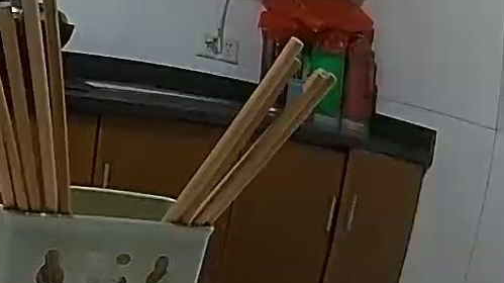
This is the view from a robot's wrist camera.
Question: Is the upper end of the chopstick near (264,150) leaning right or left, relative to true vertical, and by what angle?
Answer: Right by 30 degrees.

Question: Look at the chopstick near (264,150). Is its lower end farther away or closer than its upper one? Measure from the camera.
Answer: Farther away.

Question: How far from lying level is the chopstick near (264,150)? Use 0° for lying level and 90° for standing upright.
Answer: 59 degrees.

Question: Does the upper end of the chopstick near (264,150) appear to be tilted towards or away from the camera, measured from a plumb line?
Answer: Towards.

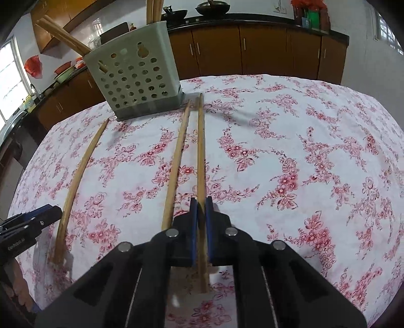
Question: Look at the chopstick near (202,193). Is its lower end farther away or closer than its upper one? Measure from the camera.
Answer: Closer.

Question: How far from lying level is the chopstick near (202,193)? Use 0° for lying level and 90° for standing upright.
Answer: 0 degrees.

